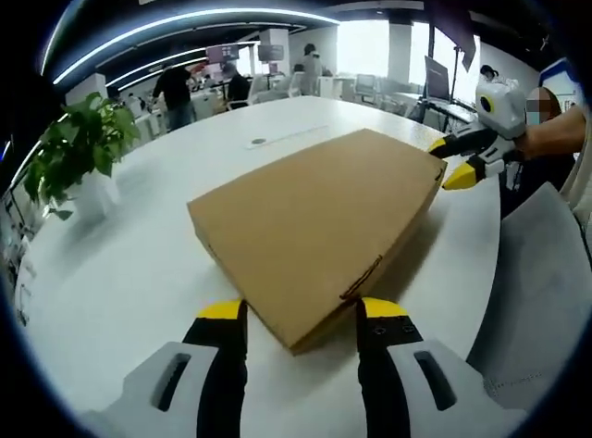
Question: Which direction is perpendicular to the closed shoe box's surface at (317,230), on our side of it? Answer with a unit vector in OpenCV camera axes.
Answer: x=-0.03, y=-0.71, z=-0.70

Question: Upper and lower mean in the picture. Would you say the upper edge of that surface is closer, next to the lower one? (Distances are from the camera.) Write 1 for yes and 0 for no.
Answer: 0

